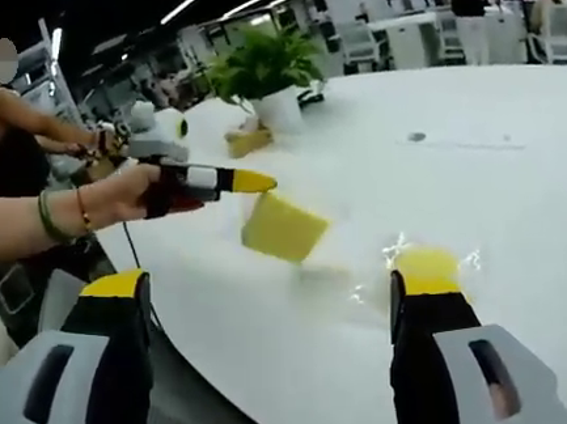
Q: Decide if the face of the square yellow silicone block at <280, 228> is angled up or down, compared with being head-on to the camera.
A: down
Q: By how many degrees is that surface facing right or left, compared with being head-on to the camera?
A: right by 2 degrees
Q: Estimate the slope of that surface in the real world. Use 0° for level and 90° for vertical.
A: 68 degrees
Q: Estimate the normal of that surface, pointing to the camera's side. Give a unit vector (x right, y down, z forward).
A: x=0.05, y=0.23, z=-0.97
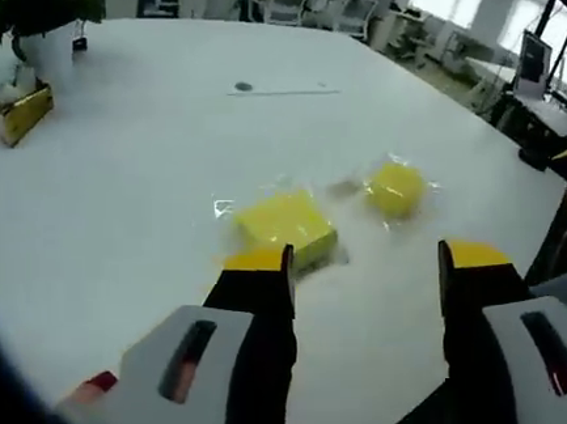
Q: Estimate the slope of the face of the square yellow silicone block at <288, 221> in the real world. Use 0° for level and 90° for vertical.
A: 2 degrees
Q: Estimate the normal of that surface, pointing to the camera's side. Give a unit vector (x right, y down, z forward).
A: x=0.11, y=-0.64, z=-0.76
